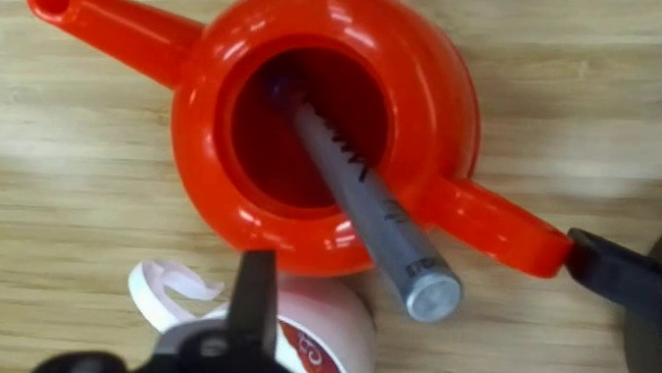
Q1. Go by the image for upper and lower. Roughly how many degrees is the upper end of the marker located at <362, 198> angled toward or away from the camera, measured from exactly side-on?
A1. away from the camera by 57°

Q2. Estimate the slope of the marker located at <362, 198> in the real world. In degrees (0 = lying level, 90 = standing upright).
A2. 53°

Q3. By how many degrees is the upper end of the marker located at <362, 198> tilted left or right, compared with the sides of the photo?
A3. left by 37°

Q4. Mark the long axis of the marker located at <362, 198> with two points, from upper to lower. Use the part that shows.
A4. <276, 82> and <449, 314>

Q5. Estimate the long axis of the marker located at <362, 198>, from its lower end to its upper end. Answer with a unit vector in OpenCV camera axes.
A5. [-0.32, -0.46, 0.83]

